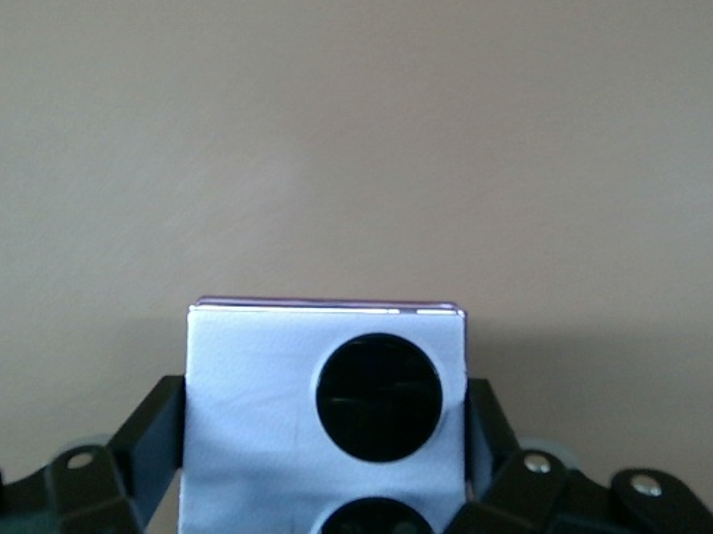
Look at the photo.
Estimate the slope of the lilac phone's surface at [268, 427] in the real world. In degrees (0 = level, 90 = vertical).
3 degrees
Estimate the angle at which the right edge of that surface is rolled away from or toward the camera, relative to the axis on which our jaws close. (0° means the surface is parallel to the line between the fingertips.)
1 degree toward the camera
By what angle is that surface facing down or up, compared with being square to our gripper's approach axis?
14 degrees up
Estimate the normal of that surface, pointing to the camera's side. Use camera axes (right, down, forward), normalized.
(-0.03, -0.02, -1.00)
